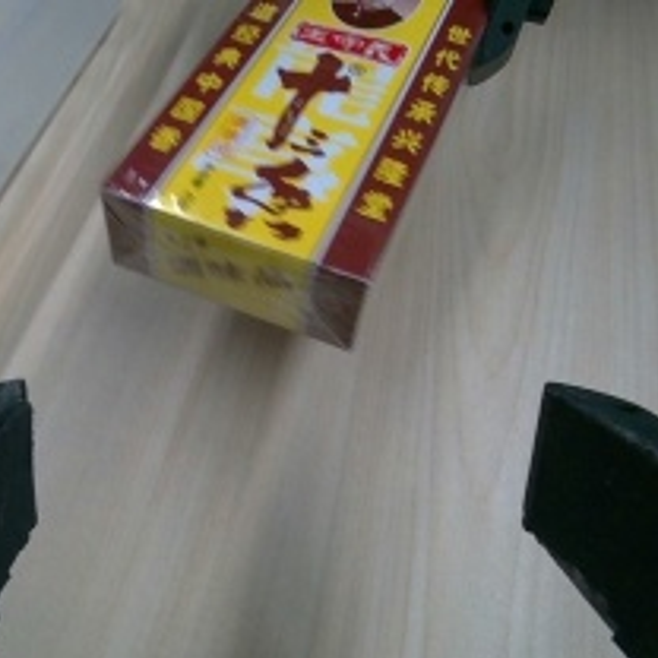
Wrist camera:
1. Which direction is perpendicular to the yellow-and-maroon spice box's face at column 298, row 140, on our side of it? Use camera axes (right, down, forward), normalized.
[0.11, -0.53, -0.84]
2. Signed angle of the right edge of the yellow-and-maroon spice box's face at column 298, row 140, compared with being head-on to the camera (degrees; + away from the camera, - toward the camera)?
6
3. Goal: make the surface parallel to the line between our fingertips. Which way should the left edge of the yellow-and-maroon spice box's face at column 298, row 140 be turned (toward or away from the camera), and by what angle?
Turn it toward the camera by 1 degree
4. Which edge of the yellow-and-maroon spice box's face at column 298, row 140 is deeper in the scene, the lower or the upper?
Upper
